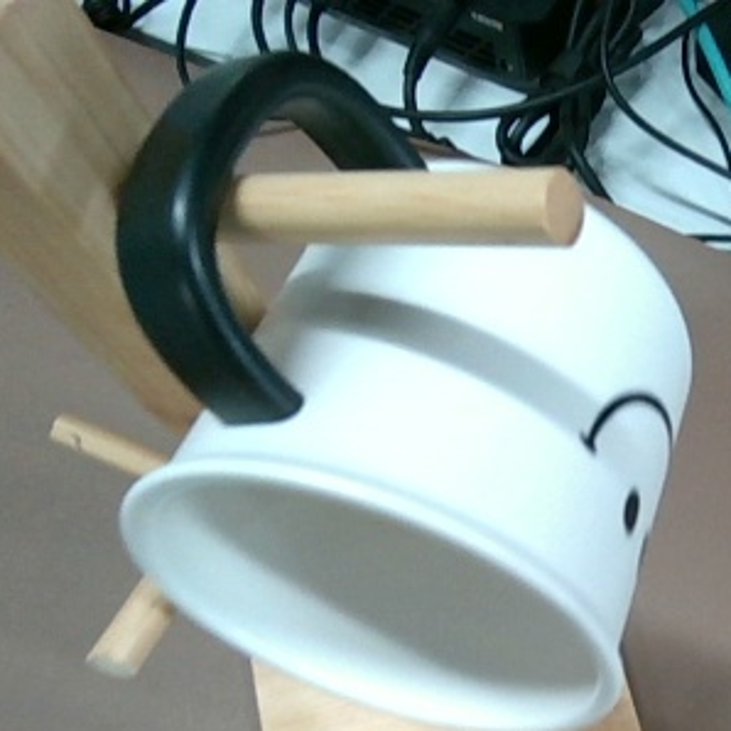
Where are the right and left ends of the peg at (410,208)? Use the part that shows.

(587,207) and (217,210)

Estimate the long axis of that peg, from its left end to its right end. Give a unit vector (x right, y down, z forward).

(0.71, 0.04, -0.70)

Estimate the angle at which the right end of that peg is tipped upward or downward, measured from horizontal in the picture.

0 degrees

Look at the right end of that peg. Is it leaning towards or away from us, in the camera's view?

towards

